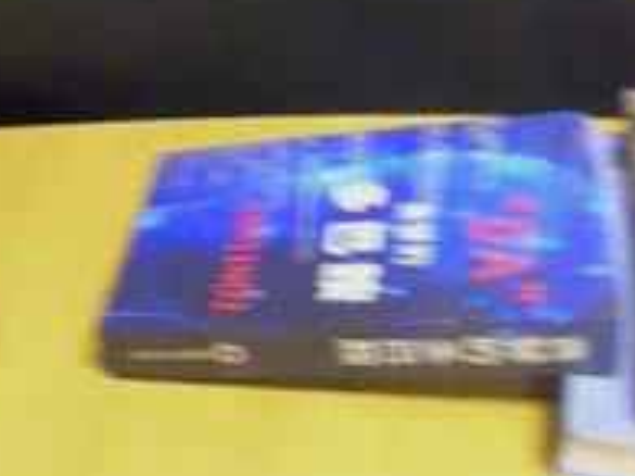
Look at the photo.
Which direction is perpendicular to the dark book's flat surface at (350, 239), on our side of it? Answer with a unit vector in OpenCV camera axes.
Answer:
(-0.21, -0.78, -0.59)
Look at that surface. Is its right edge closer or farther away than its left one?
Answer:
Closer.
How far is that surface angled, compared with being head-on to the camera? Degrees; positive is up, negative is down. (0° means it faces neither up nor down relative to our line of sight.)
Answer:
53
